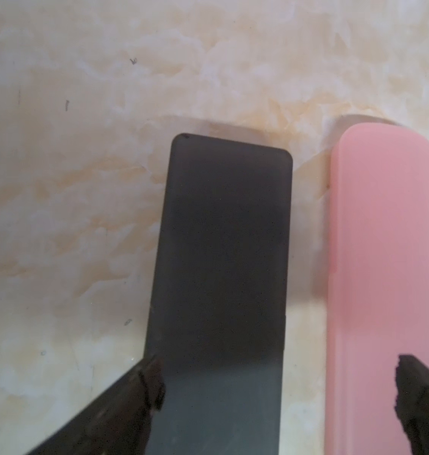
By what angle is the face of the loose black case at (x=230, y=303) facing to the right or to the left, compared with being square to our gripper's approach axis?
right by 15 deg
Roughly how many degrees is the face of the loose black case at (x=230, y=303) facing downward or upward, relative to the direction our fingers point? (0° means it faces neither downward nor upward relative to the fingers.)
up by 36 deg
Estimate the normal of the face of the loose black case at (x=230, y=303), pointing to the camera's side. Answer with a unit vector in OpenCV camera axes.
x=-0.03, y=-0.15, z=-0.99
